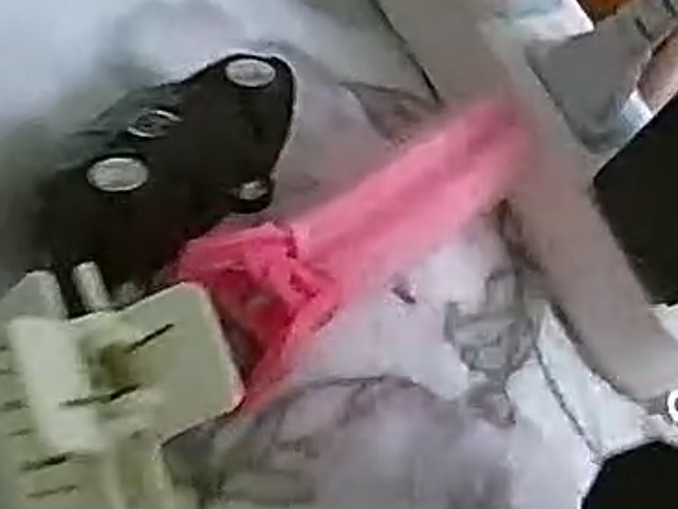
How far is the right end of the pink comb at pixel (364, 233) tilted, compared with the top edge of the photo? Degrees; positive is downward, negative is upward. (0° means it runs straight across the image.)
-33
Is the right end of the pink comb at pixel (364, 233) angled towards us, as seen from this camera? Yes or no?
no
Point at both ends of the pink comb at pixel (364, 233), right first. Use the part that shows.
(526, 126) and (198, 337)
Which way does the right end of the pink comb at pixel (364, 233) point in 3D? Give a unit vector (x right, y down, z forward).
(0.65, -0.40, 0.65)
